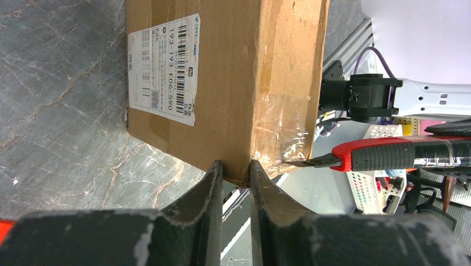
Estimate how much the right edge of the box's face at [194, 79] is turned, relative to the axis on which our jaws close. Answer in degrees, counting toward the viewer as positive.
46
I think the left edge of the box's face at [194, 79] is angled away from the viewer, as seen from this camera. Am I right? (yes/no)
Yes.
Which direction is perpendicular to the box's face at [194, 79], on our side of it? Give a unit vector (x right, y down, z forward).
x=-0.73, y=0.06, z=-0.68
